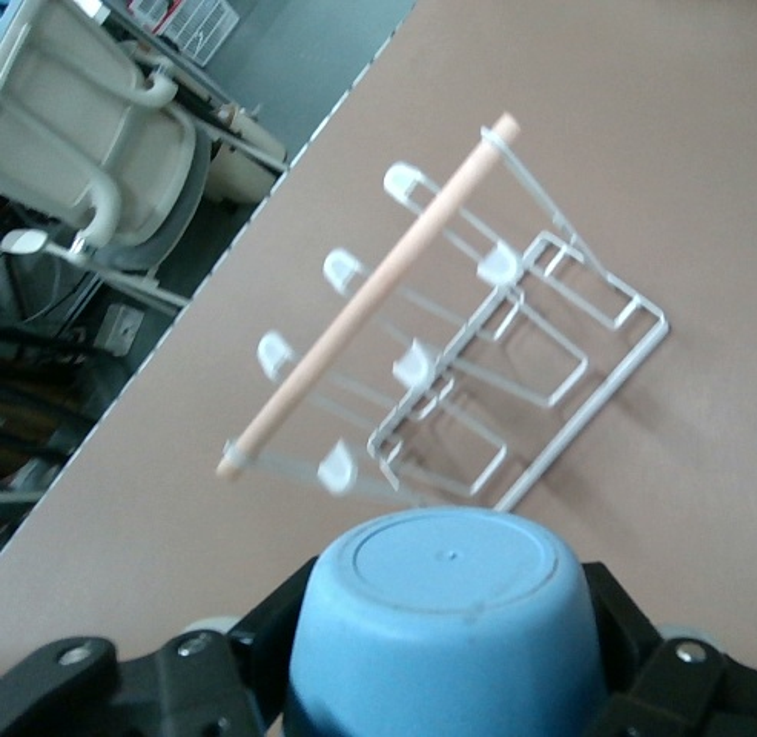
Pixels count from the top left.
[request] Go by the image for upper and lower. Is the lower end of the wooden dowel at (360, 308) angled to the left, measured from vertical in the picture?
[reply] yes
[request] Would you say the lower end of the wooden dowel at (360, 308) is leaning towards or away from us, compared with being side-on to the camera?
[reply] away
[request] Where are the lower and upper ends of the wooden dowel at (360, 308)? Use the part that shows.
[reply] (222, 478) and (494, 145)
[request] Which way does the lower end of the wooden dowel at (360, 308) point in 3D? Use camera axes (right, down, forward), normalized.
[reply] (-0.62, 0.76, 0.18)
